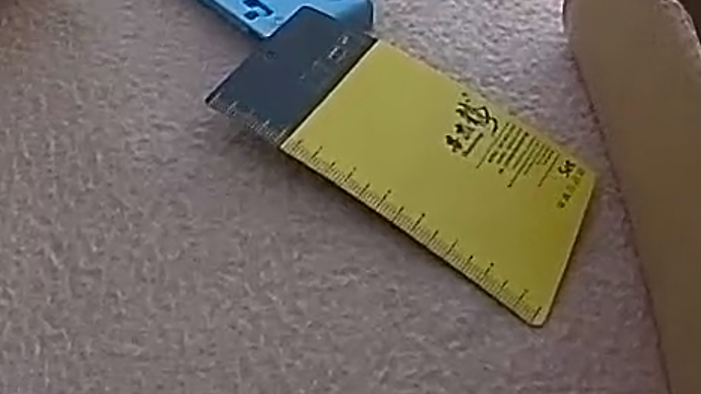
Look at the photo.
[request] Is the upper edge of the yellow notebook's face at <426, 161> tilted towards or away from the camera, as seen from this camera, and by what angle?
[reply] Away by 36 deg.
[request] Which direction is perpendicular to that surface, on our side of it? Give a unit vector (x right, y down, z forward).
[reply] x=0.09, y=-0.56, z=-0.83
